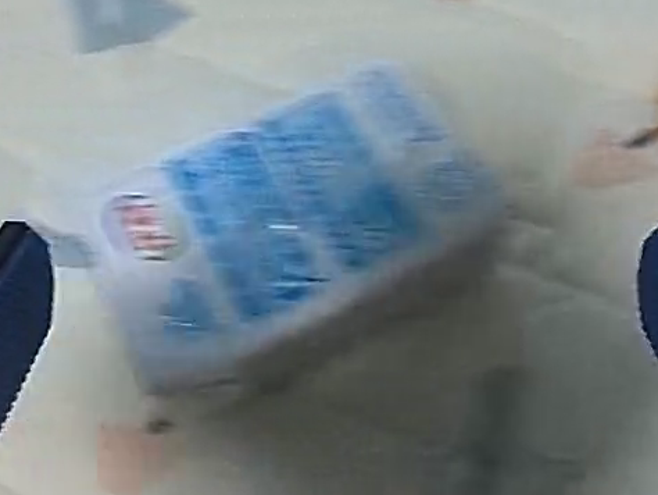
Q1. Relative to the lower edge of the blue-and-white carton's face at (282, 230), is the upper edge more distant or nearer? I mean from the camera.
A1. More distant.

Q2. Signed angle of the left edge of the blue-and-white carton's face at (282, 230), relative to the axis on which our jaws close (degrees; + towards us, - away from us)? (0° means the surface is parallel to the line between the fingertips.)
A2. 0

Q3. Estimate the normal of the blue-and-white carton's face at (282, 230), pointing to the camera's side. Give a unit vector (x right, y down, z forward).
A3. (0.01, -0.38, -0.92)

